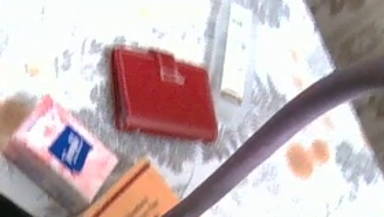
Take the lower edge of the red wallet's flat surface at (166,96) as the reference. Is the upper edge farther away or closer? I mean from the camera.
Farther away
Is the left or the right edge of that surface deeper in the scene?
The right edge
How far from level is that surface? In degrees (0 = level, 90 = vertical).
1°
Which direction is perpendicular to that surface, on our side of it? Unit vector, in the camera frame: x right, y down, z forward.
(0.61, -0.44, -0.66)
